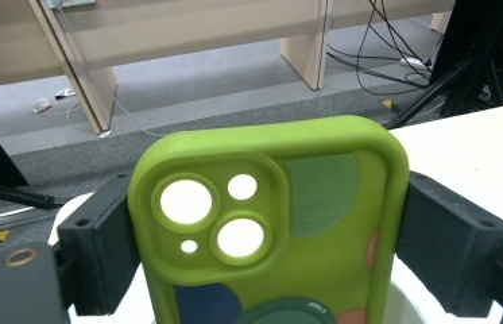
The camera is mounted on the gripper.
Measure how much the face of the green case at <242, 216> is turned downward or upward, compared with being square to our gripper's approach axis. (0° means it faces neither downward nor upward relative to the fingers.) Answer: 2 degrees down
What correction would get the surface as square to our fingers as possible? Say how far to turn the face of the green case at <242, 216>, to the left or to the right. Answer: turn it 4 degrees left
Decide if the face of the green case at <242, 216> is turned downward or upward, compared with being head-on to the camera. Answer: down
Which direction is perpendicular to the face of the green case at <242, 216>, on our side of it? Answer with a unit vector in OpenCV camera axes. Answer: (0.11, 0.34, -0.94)
